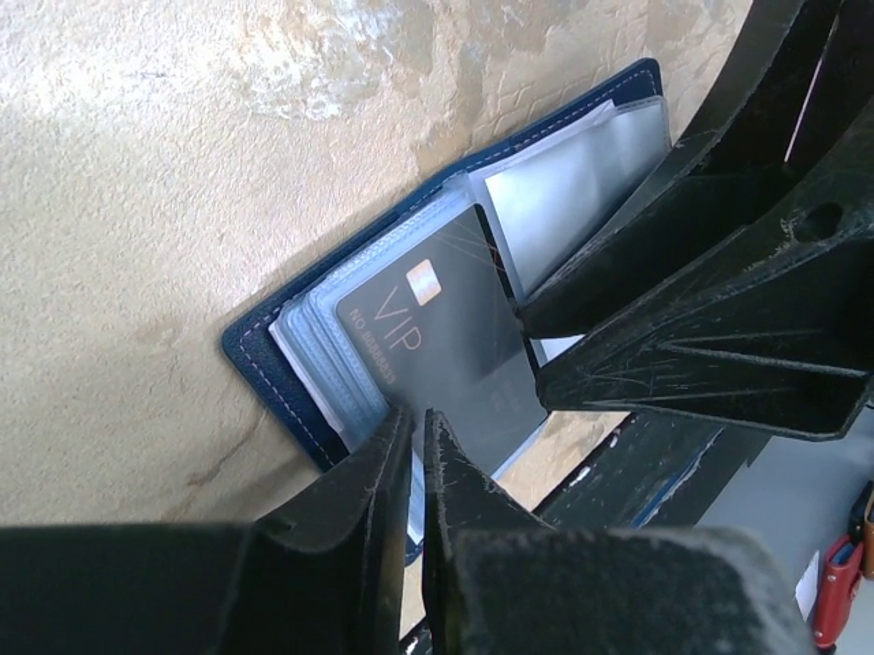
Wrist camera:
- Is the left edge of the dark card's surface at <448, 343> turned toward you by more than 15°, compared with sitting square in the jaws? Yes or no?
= yes
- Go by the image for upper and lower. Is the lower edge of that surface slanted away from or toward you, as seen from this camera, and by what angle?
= away from me by 12°
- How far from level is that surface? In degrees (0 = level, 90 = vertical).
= 3°
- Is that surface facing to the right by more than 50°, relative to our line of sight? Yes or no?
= no
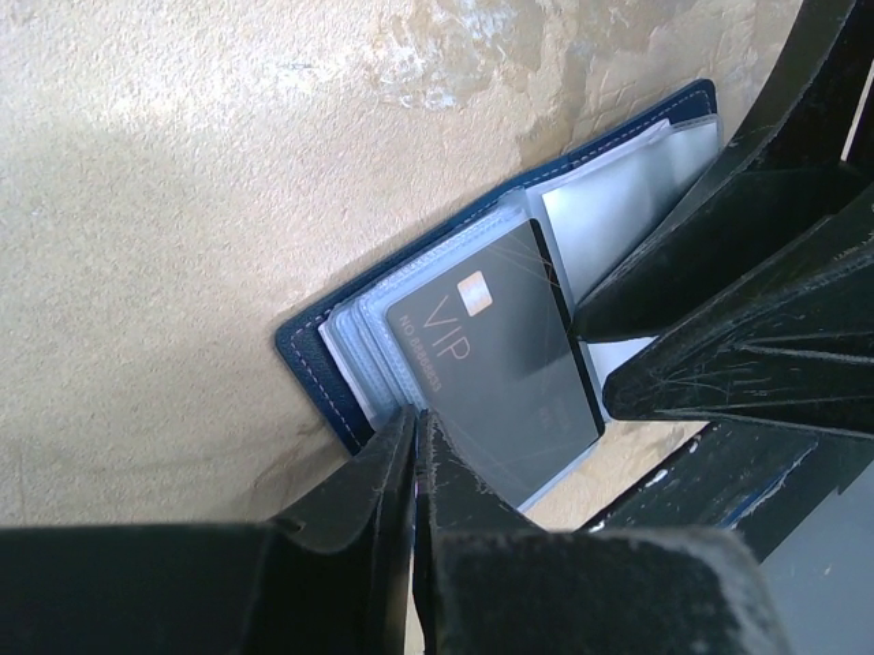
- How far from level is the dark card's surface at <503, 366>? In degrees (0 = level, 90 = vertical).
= 2°
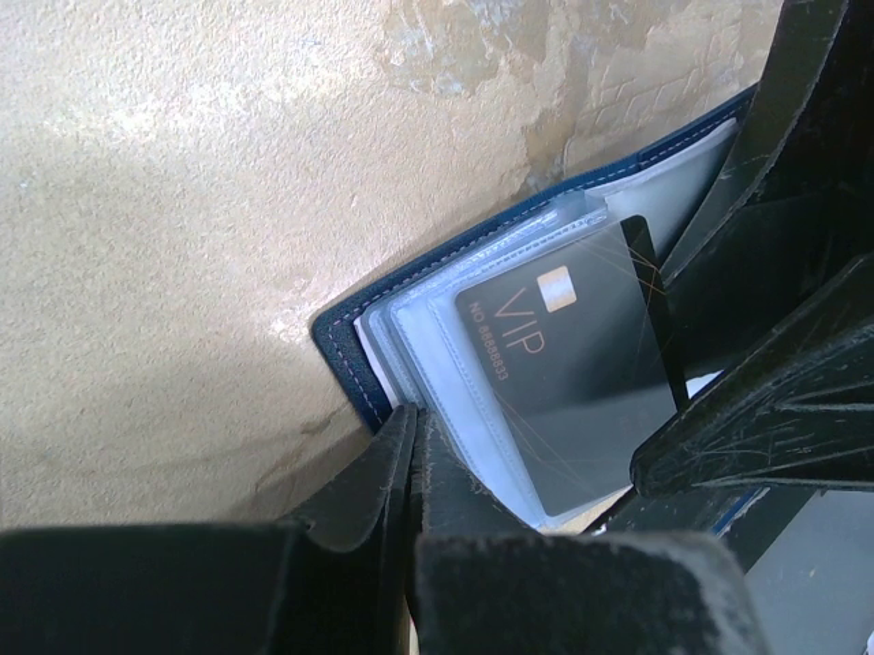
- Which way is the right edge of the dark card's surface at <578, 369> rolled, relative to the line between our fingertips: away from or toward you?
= away from me
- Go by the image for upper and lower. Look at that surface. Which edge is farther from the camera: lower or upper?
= the lower edge
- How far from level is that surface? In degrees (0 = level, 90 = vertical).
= 26°
